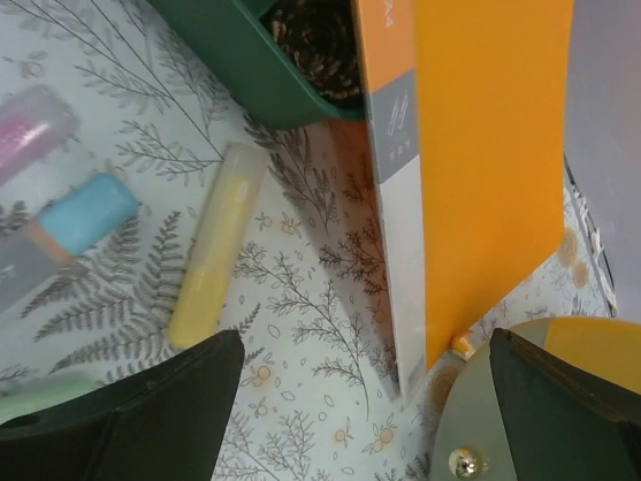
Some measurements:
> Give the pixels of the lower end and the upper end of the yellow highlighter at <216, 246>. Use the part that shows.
<185, 349> and <248, 144>
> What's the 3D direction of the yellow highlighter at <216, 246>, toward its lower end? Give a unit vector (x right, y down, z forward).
[-0.27, 0.95, -0.18]
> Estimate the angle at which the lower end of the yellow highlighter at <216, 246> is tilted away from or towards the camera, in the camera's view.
6° towards the camera
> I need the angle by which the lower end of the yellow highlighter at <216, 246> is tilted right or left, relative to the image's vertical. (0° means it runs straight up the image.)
17° left
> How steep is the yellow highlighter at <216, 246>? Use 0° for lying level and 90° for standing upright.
2°
